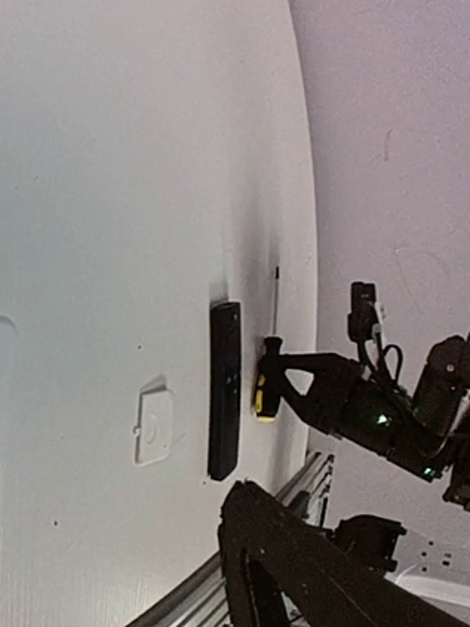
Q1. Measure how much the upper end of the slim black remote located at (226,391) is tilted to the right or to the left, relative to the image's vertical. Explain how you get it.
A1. Ends: upper (226,301); lower (221,481)
Result: right by 2 deg

